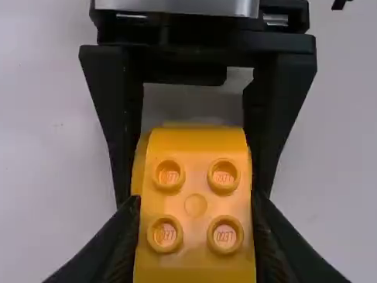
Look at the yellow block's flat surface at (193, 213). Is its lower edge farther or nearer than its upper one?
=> nearer
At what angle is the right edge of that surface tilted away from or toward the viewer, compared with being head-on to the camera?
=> toward by 1 degree
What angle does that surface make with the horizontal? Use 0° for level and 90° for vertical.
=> 7 degrees
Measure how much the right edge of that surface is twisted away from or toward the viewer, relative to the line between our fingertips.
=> 0 degrees
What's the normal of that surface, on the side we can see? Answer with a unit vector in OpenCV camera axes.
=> [-0.03, -0.38, -0.92]
